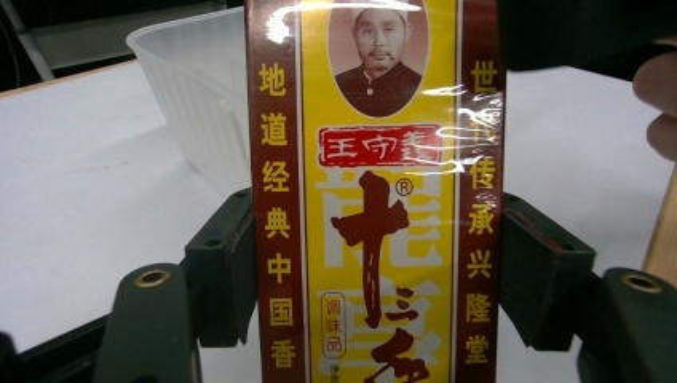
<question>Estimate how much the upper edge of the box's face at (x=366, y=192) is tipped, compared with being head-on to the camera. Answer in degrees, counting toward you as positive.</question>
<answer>7</answer>
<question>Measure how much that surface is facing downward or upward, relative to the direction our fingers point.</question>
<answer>up by 10°</answer>
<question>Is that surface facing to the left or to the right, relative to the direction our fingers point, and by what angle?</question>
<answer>0°</answer>
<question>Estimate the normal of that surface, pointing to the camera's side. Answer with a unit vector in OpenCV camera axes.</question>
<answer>[-0.01, 0.12, -0.99]</answer>
